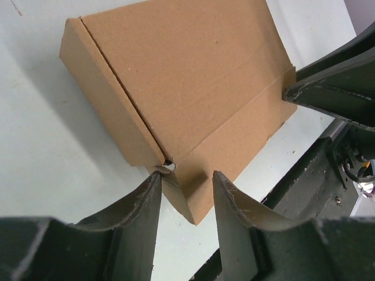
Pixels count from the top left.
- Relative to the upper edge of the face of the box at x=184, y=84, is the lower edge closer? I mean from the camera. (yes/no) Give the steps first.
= Normal (right, down, forward): [0.54, -0.16, -0.83]
Result: yes
